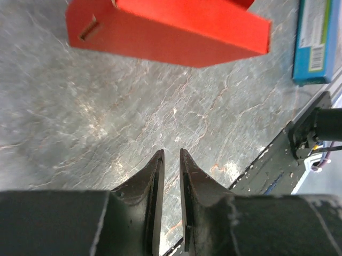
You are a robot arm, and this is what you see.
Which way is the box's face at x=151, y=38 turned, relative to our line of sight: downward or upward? down
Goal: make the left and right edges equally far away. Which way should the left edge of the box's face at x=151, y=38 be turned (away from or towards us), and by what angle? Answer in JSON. {"turn": "towards", "degrees": 4}
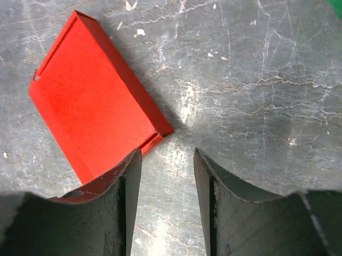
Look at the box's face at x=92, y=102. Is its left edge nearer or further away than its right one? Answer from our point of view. further away
